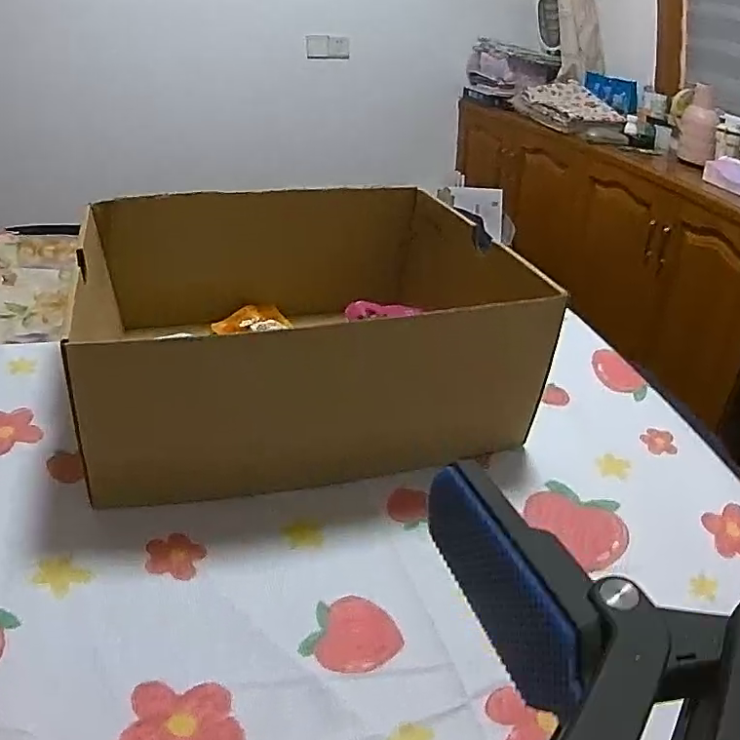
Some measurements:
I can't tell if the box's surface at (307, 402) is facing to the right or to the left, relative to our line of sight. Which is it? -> Right
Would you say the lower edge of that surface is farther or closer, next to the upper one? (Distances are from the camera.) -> Farther
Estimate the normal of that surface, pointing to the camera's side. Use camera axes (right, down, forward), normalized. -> [0.36, 0.57, -0.74]
